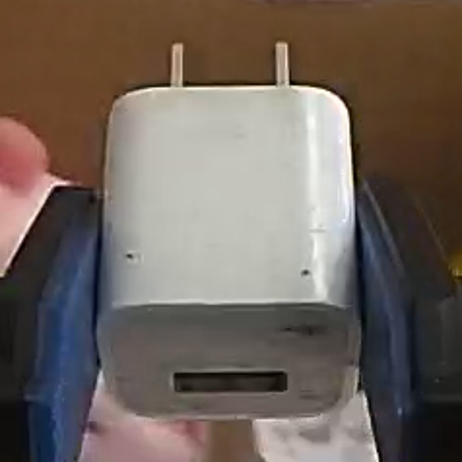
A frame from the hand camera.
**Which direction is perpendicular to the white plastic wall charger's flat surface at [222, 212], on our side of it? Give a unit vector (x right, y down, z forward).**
[-0.10, -0.57, -0.81]

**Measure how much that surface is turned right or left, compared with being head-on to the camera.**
7° left

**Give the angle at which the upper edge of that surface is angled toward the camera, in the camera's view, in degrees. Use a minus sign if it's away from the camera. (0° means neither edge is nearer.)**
-36

